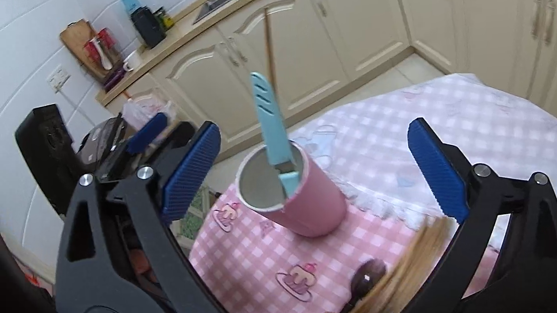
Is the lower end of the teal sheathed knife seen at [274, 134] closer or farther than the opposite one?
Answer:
Farther
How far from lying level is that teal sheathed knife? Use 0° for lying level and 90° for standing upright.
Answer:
56°
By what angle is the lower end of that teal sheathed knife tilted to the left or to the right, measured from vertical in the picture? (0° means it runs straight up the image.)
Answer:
To the right by 16°
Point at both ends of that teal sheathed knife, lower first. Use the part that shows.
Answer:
[293, 196] and [258, 71]
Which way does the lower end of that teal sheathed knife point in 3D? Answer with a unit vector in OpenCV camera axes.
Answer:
[0.25, 0.89, 0.39]
